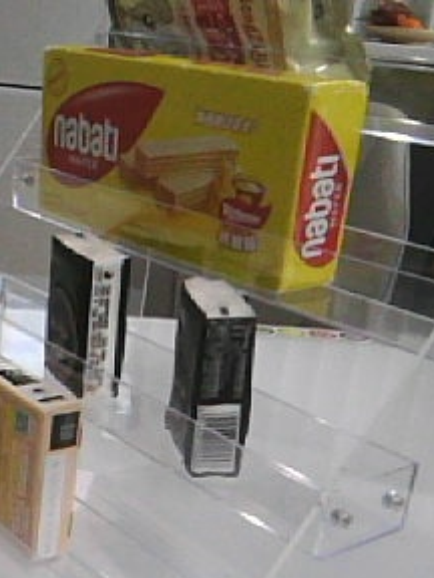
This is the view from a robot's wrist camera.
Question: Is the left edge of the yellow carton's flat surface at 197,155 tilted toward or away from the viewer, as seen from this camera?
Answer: away from the viewer

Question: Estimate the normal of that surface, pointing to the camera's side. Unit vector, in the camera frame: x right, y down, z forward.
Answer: [-0.70, 0.12, -0.70]

